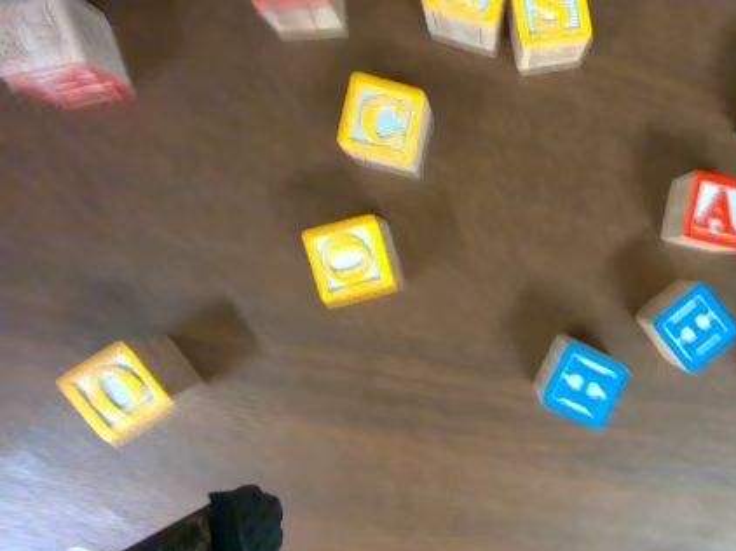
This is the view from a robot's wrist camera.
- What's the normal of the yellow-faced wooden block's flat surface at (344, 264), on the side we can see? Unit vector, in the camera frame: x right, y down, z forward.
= (-0.19, 0.01, -0.98)
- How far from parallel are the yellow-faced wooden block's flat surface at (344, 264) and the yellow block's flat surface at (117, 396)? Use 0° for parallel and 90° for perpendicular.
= 0 deg
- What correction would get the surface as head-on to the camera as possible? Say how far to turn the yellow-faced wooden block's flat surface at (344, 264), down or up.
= 0 deg
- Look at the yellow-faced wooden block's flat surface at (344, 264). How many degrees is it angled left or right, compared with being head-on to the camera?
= left by 13 deg
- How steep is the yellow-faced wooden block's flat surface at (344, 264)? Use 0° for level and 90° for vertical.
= 1 deg
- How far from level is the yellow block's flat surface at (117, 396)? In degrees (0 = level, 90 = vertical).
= 0 deg
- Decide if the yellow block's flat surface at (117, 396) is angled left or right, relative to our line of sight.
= left
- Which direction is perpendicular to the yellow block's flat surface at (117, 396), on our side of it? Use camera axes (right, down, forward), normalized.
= (-0.19, 0.02, -0.98)
